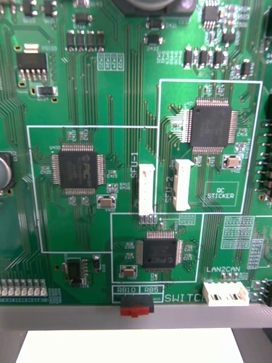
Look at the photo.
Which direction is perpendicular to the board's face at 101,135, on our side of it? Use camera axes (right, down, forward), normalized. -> [0.04, 0.28, -0.96]
